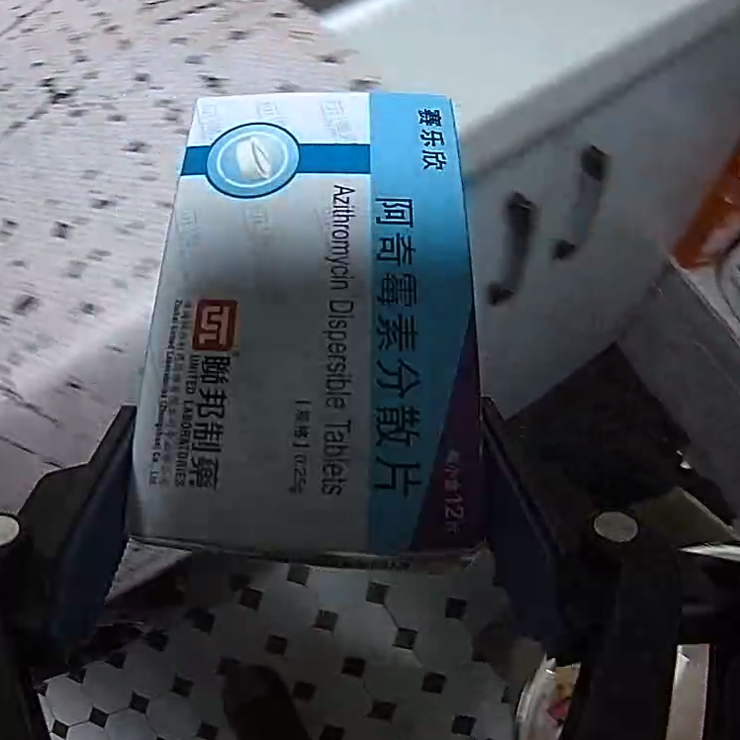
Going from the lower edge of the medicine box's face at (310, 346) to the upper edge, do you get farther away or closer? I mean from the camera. Farther away
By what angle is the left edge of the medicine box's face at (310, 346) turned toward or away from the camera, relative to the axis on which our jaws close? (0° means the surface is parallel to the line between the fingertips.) Away by 4°
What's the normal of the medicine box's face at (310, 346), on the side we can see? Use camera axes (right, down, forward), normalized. (0.03, -0.34, -0.94)
